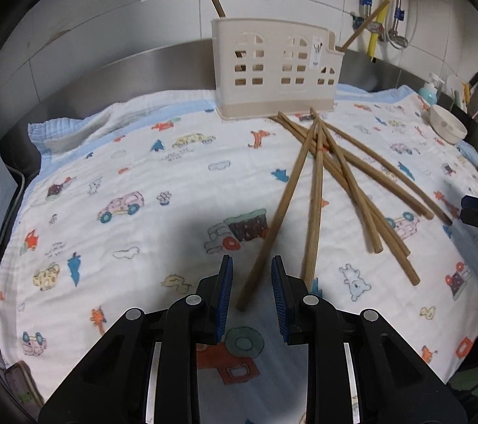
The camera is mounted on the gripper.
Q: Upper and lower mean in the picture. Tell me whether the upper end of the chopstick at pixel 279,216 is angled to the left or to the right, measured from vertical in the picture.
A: right
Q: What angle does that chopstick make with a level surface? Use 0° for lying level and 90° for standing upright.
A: 1°
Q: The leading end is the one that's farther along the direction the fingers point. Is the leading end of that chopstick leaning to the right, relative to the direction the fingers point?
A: yes
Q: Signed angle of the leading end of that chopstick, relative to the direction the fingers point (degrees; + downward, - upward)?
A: -38
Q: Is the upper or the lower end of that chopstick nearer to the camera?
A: lower
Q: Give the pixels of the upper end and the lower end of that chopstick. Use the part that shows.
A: 314,120 and 239,310
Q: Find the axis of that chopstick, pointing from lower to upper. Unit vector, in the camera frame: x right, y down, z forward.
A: [0.41, -0.75, 0.52]
